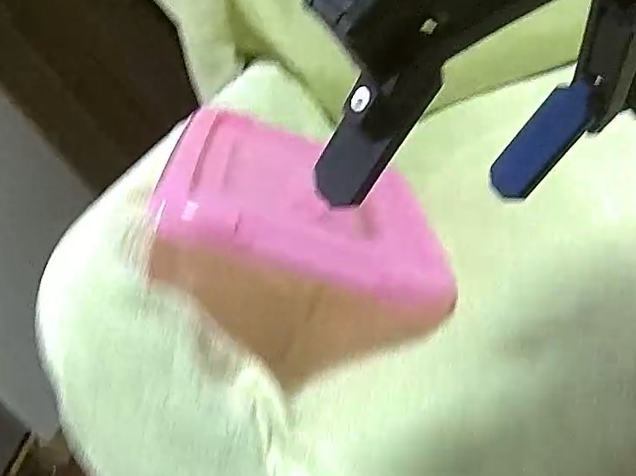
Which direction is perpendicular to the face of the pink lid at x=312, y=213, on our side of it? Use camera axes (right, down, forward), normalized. (0.34, -0.87, -0.37)
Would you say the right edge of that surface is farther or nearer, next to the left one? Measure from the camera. farther
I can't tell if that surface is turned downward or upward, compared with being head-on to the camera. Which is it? up
